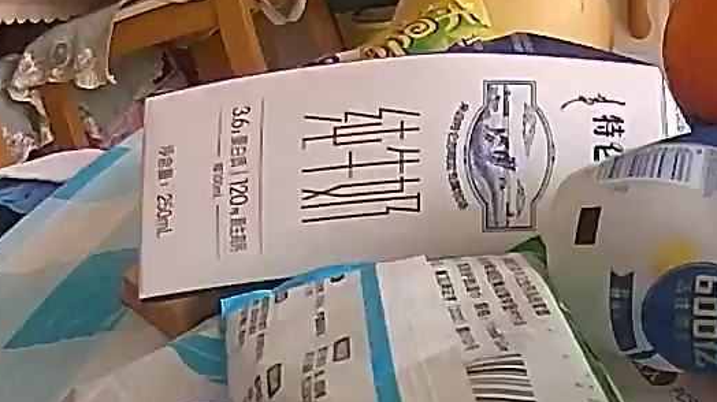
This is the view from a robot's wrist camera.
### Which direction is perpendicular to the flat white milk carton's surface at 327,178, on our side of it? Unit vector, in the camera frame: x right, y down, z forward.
[-0.19, -0.13, -0.97]

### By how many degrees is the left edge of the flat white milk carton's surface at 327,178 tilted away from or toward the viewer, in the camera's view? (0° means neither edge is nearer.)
13 degrees away from the viewer

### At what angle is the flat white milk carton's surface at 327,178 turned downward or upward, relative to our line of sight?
9 degrees upward

